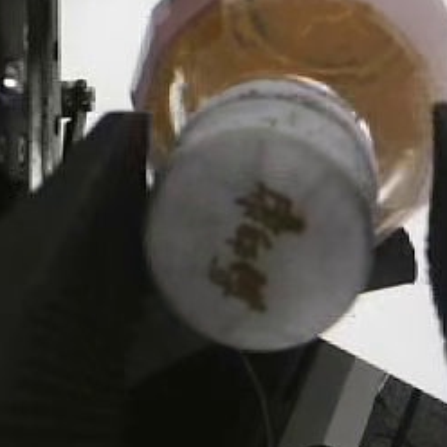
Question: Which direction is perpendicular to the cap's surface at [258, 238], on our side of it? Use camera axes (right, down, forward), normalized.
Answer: x=-0.09, y=0.36, z=-0.93

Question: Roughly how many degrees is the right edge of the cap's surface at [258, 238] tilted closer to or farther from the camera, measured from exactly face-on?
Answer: closer by 3°

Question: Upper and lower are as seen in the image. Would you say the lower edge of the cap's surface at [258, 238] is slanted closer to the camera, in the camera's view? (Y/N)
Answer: N

